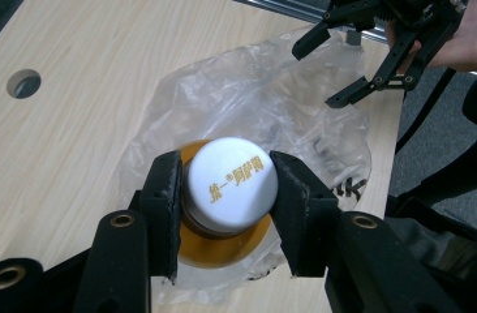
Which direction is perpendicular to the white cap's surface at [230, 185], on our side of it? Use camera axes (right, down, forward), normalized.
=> (0.30, -0.25, -0.92)
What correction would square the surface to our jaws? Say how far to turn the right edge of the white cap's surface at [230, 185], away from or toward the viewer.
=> turn it toward the viewer by 10 degrees
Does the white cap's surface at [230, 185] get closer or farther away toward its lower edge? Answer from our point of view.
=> closer
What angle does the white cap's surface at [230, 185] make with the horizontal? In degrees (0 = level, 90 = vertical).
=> 11 degrees
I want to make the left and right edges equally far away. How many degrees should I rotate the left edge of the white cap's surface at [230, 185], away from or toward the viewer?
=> turn it away from the viewer by 16 degrees
